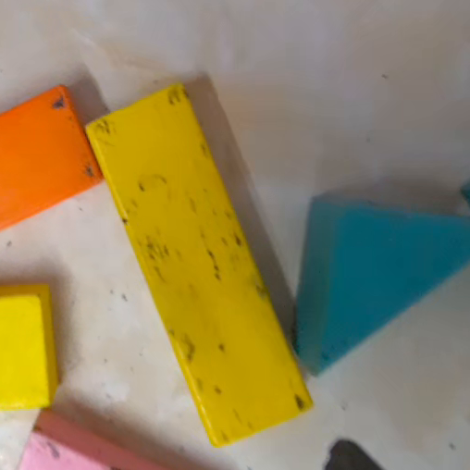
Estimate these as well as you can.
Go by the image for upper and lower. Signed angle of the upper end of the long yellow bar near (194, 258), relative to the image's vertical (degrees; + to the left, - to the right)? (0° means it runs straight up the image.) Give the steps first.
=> Ends: upper (134, 102); lower (262, 432)
Result: 21
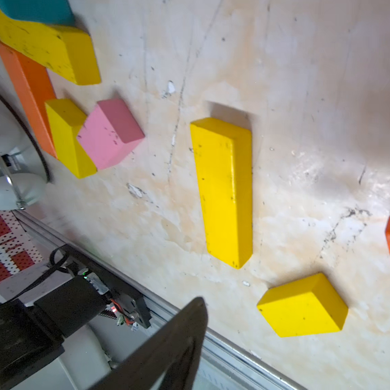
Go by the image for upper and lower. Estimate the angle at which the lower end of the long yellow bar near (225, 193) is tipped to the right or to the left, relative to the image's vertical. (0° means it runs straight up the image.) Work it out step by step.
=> Ends: lower (229, 270); upper (222, 118)
Result: to the right by 3 degrees
